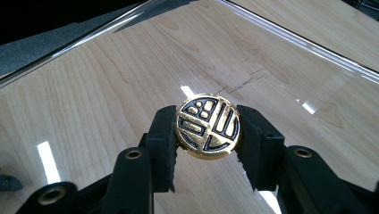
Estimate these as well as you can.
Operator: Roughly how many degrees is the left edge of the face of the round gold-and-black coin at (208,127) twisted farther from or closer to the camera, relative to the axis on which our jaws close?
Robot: farther from the camera by 2°
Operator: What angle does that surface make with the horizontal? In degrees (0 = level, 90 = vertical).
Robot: 2°
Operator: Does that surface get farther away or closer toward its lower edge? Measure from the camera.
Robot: closer
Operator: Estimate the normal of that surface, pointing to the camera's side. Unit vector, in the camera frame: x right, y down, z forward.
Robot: x=-0.02, y=-0.50, z=-0.87
